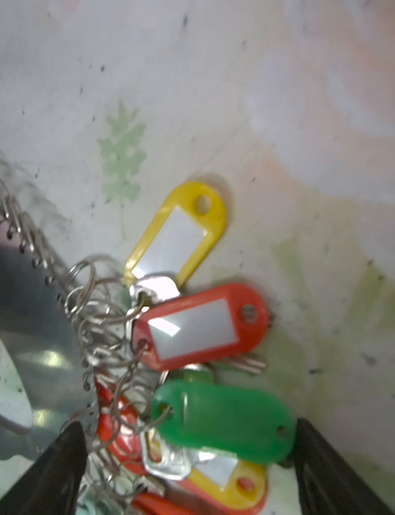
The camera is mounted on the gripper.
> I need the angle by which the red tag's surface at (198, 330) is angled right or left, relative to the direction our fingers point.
19 degrees left
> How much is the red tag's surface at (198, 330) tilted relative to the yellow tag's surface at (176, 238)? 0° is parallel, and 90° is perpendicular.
6 degrees
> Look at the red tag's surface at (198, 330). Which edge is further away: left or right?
Left
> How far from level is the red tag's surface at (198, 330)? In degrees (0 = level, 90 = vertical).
5 degrees
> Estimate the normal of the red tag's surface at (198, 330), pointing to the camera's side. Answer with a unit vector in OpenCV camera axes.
[-0.26, 0.06, -0.96]
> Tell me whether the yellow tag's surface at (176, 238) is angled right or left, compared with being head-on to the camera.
Left
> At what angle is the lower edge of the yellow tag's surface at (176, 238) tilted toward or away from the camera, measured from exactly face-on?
2 degrees away
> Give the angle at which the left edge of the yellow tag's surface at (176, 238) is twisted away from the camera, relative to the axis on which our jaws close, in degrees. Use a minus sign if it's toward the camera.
23
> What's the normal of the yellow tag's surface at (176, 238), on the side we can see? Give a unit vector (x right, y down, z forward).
[-0.36, 0.09, -0.93]
